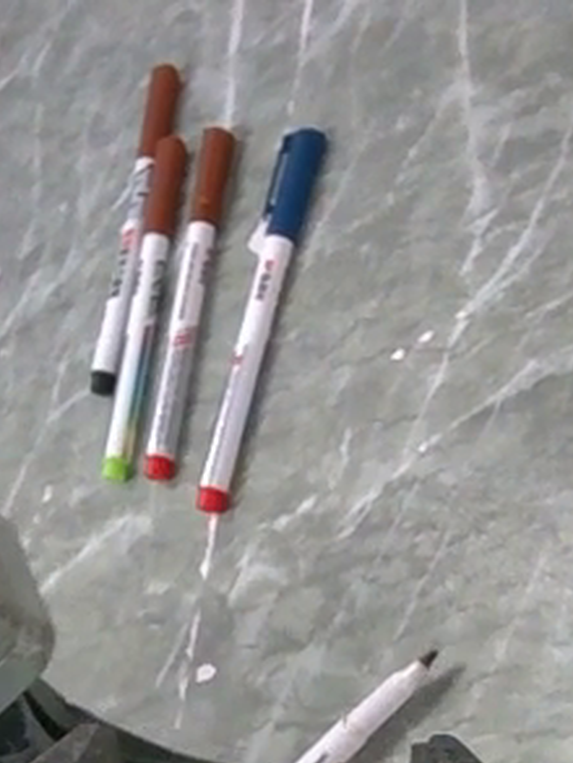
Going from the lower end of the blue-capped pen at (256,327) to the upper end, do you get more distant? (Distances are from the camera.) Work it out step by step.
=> Ends: upper (307,127); lower (208,512)
Axis, lower to upper (right, down, forward): [0.24, -0.93, 0.28]
Result: Yes
